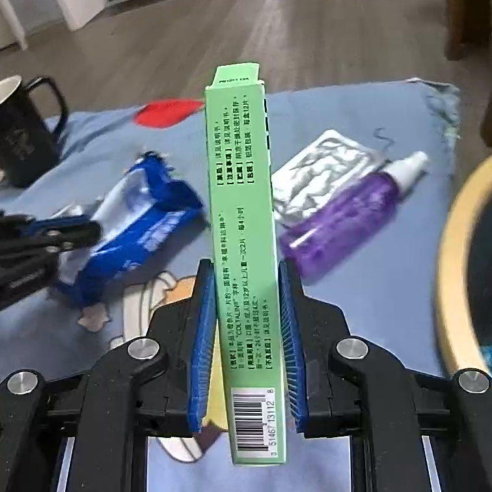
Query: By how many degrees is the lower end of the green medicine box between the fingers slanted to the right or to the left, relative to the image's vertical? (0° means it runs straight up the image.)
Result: Right by 4 degrees.
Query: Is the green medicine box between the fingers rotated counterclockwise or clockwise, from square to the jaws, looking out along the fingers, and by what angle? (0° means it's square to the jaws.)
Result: CCW by 5 degrees.
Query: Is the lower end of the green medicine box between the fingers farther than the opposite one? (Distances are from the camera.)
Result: Yep.
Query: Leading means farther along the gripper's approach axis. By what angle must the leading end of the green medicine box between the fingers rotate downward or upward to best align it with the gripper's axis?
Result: Turn it down by 73 degrees.
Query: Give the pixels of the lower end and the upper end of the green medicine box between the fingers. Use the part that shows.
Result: [262, 464] and [231, 63]
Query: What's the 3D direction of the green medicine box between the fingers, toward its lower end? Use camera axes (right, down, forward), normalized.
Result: [0.07, 0.99, 0.15]
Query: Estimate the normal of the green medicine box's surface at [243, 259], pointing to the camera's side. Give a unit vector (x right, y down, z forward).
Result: [-0.13, 0.15, -0.98]
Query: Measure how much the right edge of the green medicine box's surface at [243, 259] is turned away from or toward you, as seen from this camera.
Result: Toward by 8 degrees.
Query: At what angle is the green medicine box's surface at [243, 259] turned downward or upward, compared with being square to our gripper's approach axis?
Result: Up by 16 degrees.
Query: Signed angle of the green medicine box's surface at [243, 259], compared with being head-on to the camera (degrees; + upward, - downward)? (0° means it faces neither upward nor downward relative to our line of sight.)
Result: -11
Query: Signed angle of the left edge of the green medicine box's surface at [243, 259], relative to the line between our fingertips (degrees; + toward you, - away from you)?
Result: -7
